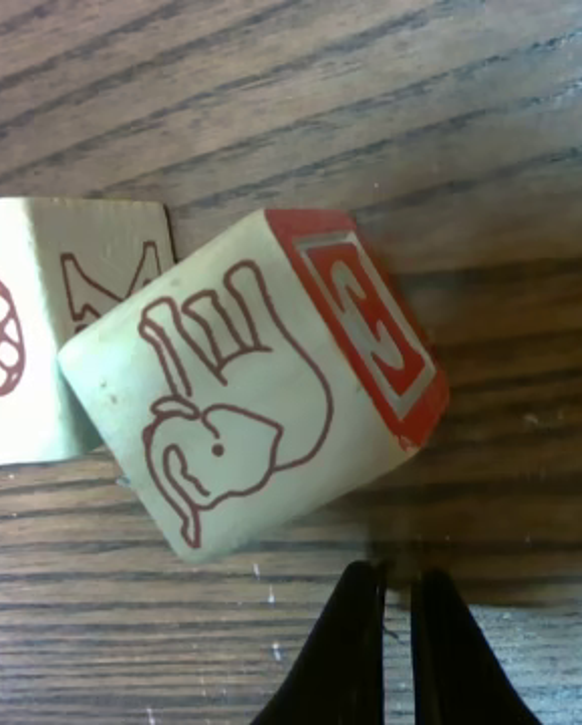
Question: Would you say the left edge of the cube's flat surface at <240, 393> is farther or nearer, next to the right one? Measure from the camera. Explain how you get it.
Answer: Normal (right, down, forward): [-0.37, 0.19, -0.91]
Result: Farther

